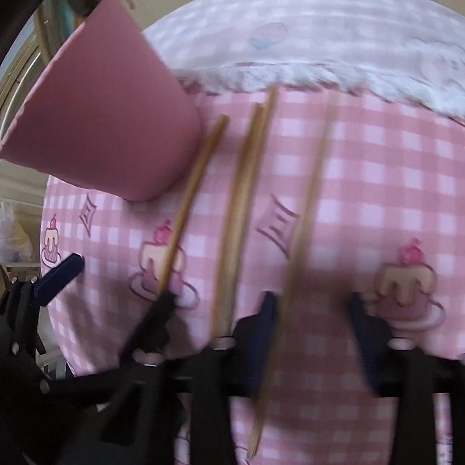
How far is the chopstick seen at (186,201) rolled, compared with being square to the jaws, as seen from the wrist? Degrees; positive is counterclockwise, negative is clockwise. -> -19
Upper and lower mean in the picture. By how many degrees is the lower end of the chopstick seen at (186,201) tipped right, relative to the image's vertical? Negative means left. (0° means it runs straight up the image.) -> -19
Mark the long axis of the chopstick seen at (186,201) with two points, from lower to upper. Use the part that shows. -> (161,293) and (224,114)
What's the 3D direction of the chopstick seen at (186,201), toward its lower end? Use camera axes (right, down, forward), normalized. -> [-0.32, 0.95, 0.03]
